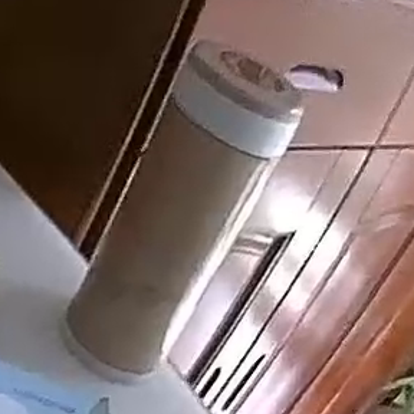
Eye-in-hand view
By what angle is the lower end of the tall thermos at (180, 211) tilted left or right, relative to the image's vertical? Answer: 26 deg left
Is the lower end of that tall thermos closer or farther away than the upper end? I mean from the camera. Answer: farther away
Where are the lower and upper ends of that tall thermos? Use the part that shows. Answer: (99, 365) and (252, 54)
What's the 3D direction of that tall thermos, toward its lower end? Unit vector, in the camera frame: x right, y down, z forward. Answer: (-0.43, 0.78, 0.46)
